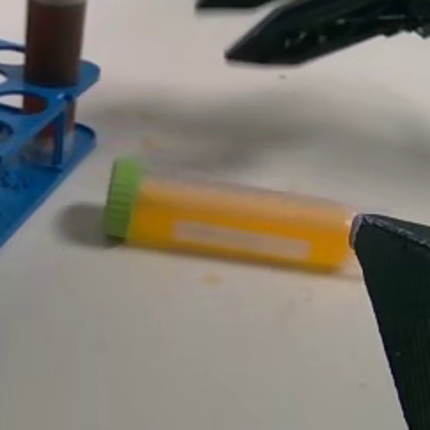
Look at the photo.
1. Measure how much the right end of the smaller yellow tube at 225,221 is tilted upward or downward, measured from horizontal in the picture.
8 degrees down
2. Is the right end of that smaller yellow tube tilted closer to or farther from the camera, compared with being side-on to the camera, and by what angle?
7 degrees farther
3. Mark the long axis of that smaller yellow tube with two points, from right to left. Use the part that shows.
353,238 and 105,205
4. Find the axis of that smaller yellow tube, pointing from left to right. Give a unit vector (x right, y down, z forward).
(0.99, 0.13, 0.11)
